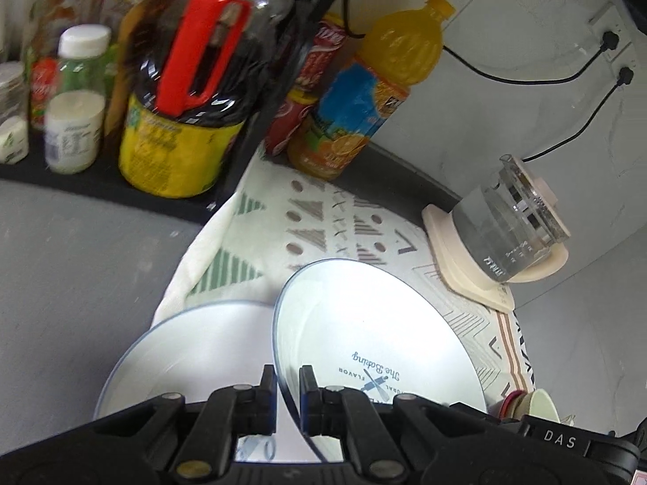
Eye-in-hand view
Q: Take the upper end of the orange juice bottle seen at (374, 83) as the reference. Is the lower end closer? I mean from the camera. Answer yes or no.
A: no
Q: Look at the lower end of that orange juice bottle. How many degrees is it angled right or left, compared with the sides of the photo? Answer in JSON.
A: {"direction": "left", "degrees": 40}
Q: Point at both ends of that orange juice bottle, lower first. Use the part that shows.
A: (304, 173) and (447, 1)
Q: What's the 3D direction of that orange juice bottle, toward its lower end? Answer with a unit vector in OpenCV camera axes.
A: [-0.56, 0.59, 0.58]
